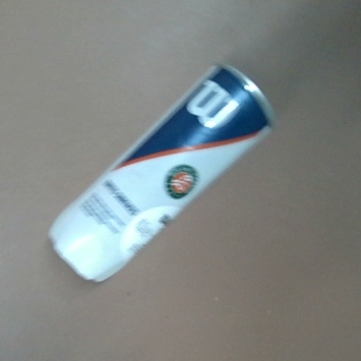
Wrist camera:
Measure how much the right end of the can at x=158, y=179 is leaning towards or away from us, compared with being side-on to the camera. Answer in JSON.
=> {"direction": "away", "degrees": 2}
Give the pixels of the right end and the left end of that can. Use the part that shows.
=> x=256, y=85 and x=69, y=265
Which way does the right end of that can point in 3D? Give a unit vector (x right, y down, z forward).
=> [0.72, -0.69, 0.07]
